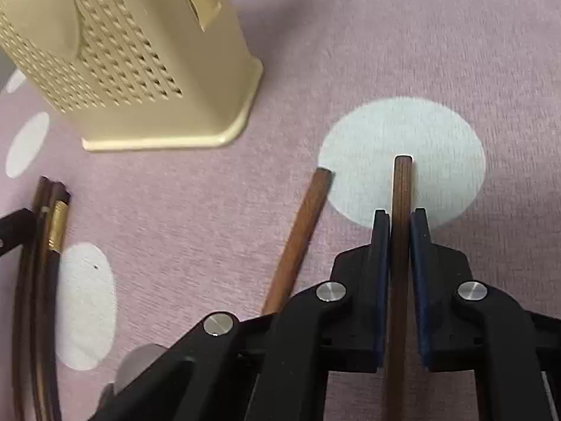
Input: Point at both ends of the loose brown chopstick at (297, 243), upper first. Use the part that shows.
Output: (327, 169) and (269, 317)
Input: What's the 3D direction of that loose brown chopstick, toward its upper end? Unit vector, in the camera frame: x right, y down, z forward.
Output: x=0.39, y=-0.87, z=0.30
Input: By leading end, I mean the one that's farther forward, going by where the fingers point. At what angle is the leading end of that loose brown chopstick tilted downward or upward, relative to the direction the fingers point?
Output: up by 37°
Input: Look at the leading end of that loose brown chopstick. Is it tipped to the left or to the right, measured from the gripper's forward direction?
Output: right
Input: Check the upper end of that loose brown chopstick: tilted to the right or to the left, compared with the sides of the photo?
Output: right
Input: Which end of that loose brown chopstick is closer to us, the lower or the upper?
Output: lower
